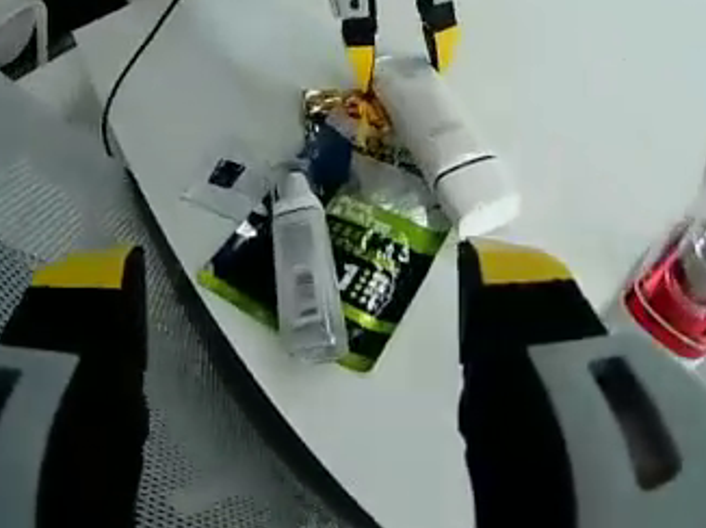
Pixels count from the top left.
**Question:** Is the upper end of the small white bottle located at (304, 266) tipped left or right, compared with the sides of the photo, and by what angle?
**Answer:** Left by 8°

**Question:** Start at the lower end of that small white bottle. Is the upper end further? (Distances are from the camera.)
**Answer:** Yes

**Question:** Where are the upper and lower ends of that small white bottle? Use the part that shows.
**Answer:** (291, 170) and (318, 362)

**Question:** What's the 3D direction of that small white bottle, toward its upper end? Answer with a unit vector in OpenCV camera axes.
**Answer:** [-0.19, -0.83, 0.53]

